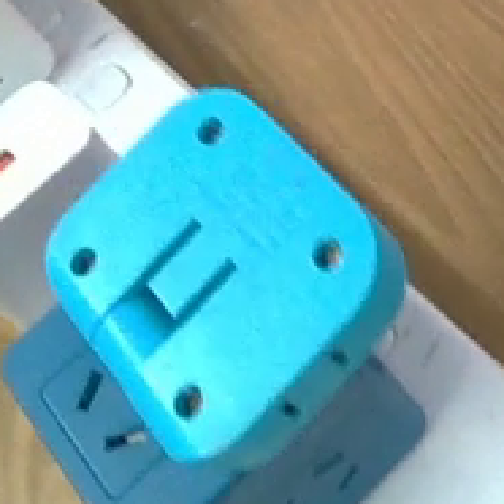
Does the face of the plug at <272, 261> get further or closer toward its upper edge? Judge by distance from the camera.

Further

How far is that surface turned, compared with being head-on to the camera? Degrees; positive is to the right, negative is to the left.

-25

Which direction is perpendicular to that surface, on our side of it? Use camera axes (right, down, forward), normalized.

[-0.42, -0.32, -0.85]

